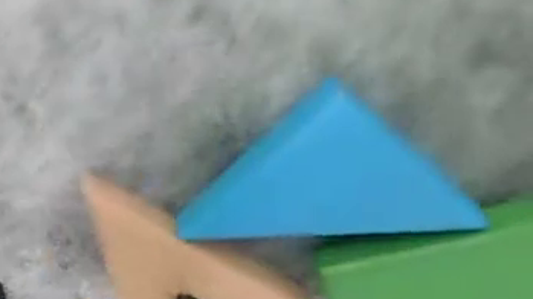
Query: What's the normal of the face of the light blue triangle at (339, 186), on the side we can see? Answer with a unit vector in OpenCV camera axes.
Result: (0.14, 0.50, -0.85)
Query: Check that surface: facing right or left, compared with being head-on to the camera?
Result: right
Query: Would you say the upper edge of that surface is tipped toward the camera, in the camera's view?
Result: yes
